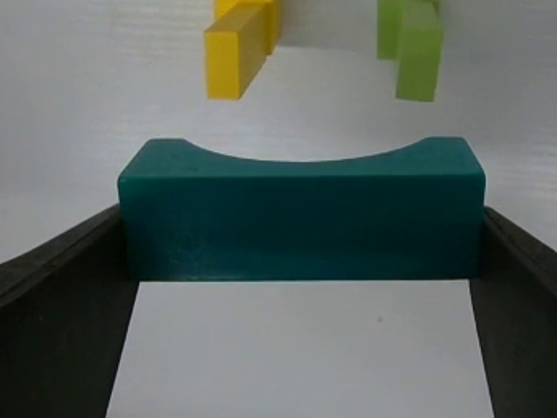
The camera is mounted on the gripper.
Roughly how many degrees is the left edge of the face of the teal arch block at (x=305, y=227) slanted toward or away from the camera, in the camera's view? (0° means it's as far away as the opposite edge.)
2° away from the camera
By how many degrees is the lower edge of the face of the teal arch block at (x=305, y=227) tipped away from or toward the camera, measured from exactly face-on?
26° away from the camera
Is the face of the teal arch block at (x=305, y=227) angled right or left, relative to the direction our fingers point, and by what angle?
0°
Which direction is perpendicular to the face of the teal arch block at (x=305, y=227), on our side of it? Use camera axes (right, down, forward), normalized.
(-0.08, 0.41, -0.91)
